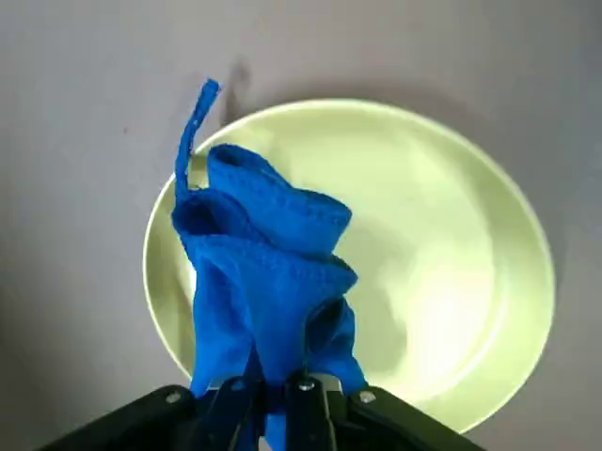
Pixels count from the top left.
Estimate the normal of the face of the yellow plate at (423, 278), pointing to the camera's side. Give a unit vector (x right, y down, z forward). (-0.21, 0.33, -0.92)
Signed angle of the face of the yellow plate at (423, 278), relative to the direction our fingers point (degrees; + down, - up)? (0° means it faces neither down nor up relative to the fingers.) 13
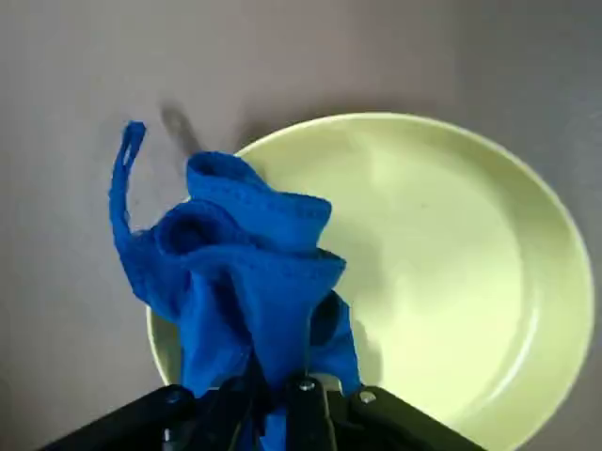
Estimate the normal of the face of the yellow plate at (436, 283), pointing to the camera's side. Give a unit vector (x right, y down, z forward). (-0.05, 0.28, -0.96)
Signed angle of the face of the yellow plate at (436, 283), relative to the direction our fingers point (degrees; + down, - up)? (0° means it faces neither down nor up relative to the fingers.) 10
